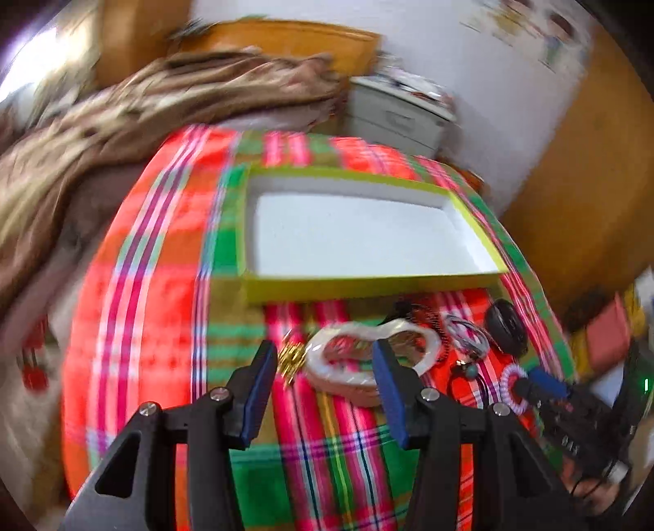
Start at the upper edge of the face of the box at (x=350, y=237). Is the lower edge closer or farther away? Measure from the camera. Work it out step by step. Normal (right, down, forward): x=0.23, y=-0.63, z=-0.75
Result: Closer
